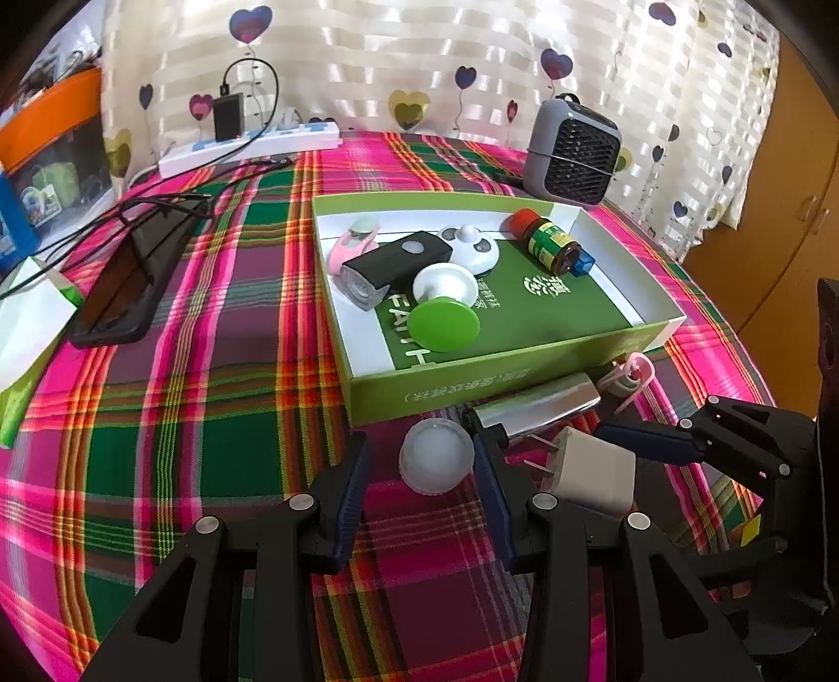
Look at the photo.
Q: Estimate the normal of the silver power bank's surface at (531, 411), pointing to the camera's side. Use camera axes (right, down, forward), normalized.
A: (0.16, -0.63, -0.76)
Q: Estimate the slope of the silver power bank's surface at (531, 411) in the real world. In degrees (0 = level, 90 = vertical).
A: 1°
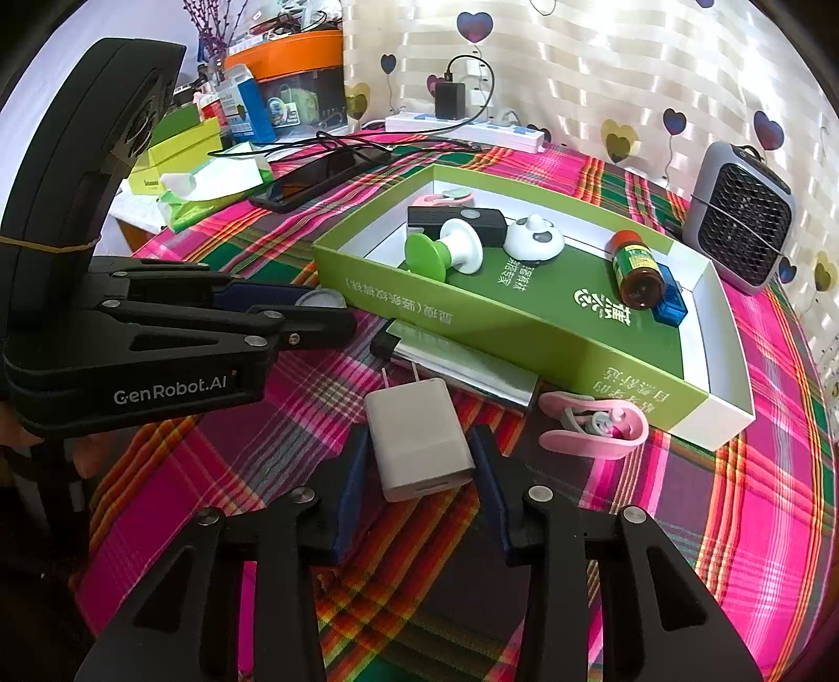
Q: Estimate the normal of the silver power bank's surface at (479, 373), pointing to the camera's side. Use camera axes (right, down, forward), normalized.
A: (-0.04, -0.67, -0.75)
